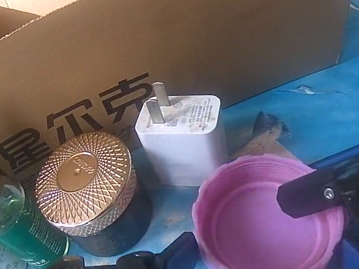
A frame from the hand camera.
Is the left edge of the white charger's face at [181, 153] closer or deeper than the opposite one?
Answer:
Deeper.
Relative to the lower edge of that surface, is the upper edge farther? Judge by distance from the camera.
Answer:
No.
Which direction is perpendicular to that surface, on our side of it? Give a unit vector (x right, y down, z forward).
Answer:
x=-0.20, y=0.74, z=-0.65
